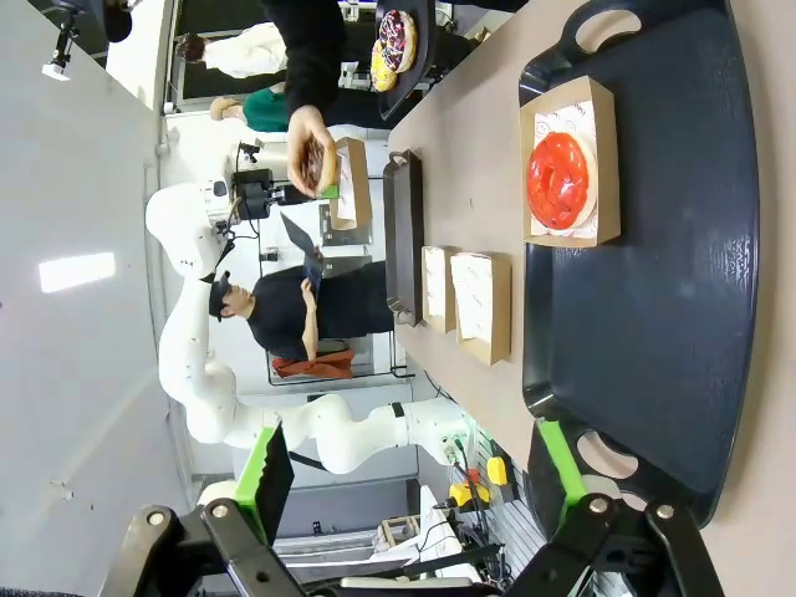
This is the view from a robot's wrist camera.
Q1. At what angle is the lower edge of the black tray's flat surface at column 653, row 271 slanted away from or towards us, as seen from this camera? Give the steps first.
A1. Normal (right, down, forward): x=-0.97, y=0.07, z=-0.24
Result: 3 degrees away from us

